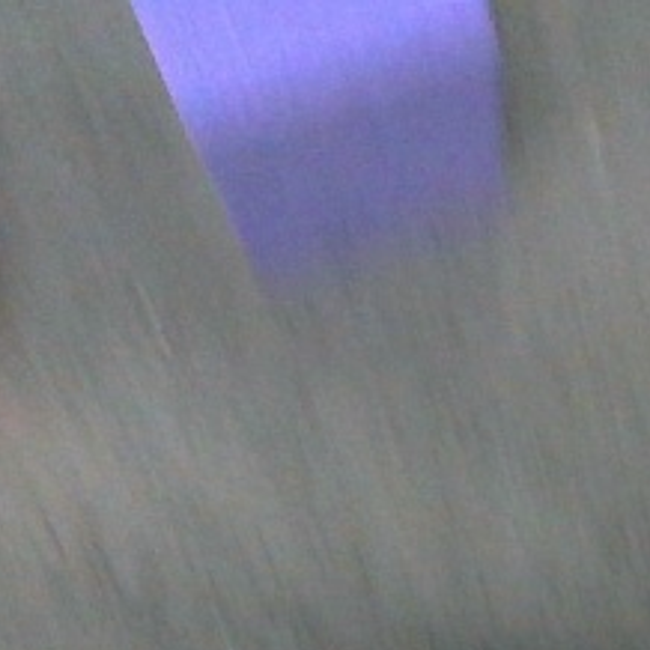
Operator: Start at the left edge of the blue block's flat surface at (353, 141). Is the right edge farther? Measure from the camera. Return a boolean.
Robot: True
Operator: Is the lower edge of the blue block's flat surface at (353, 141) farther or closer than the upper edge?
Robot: Farther
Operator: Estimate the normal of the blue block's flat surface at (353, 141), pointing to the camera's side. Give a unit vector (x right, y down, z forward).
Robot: [0.33, 0.85, -0.41]
